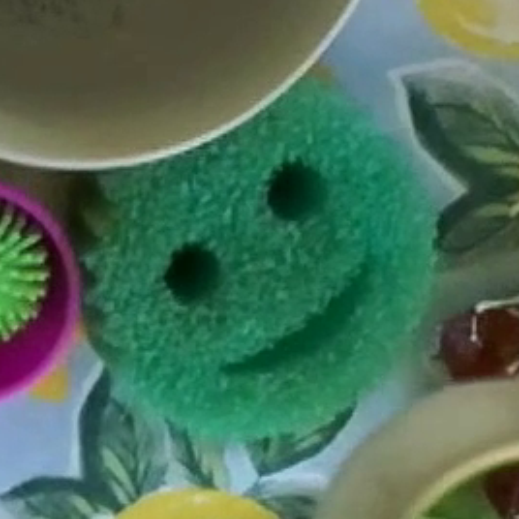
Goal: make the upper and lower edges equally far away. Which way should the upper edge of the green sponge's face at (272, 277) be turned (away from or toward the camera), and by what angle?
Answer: Turn it 11° away from the camera.
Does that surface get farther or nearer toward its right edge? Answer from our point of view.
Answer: Farther.
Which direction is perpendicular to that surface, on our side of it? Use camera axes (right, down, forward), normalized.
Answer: (0.29, 0.16, -0.94)
